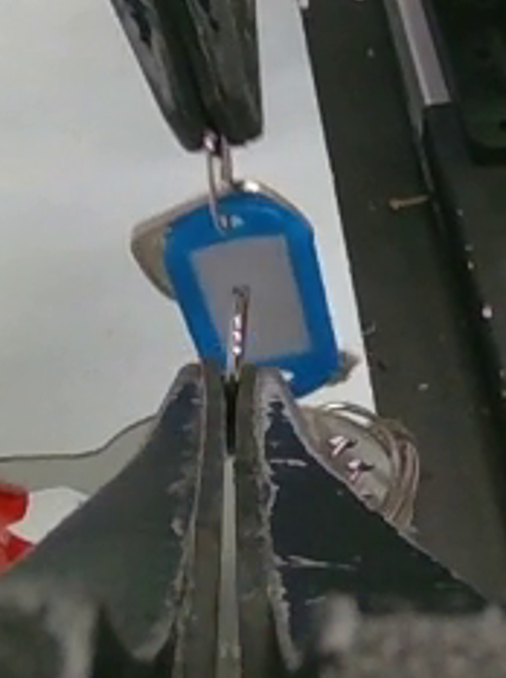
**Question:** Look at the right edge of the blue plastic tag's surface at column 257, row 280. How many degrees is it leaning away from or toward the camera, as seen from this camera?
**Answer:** Away from the camera by 2°

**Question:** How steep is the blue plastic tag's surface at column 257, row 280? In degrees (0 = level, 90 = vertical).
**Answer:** 57°

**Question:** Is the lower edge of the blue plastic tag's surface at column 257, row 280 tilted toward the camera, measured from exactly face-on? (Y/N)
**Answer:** N

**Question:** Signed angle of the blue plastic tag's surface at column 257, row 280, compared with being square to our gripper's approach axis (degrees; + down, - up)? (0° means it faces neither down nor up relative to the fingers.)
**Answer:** -32

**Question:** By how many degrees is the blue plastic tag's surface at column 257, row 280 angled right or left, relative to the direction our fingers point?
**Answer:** Right by 1°

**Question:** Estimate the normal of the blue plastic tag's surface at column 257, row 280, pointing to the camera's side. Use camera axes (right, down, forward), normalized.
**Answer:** x=0.03, y=0.39, z=-0.92

